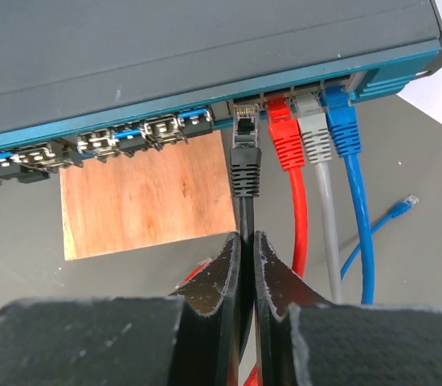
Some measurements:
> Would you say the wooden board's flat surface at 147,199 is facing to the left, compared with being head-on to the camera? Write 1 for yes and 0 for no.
1
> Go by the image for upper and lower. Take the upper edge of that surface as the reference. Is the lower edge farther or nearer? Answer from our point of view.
Nearer.
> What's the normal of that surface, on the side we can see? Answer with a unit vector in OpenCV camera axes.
x=-0.10, y=-0.18, z=-0.98
